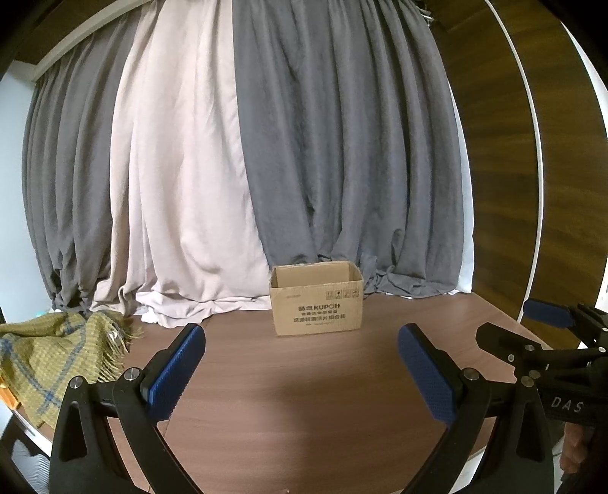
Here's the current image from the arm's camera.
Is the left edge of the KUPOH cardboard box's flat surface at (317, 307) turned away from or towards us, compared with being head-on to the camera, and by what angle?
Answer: 5° towards
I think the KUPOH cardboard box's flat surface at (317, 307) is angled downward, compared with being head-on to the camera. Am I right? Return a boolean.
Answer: true
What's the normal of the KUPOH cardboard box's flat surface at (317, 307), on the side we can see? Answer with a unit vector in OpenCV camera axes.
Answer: [0.03, 0.32, -0.95]
